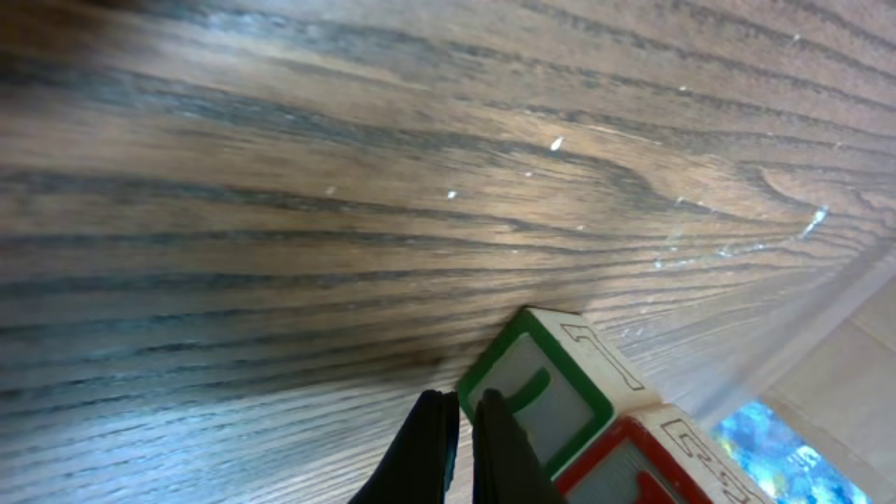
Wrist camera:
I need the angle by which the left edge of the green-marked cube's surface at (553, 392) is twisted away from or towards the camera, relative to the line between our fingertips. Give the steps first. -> Normal (right, down, forward): x=-0.61, y=-0.27, z=-0.75
Line between the fingertips: x=1.00, y=0.01, z=0.00
Result: 38° away from the camera
